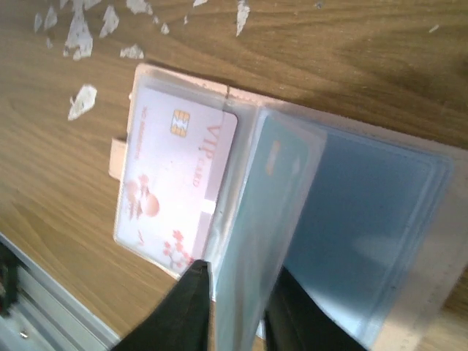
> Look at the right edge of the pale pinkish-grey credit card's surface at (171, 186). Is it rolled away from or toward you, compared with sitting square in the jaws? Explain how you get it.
Normal (right, down, forward): [-0.45, 0.15, -0.88]
Line between the fingertips: [1.00, -0.01, -0.01]
Result: toward
